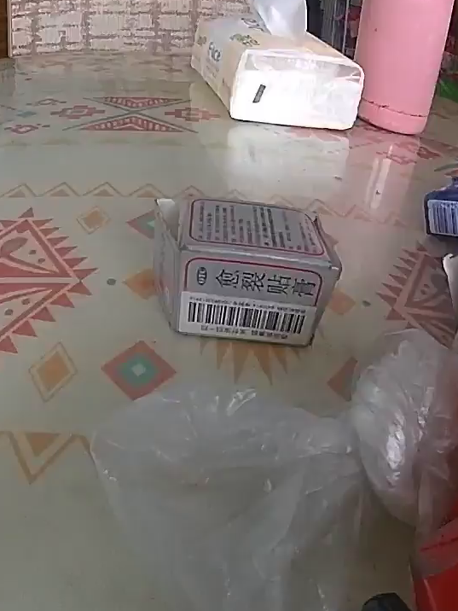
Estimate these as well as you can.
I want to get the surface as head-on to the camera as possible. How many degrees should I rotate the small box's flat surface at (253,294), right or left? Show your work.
Normal (right, down, forward): [0.00, 0.60, -0.80]
Result: turn it 2 degrees left
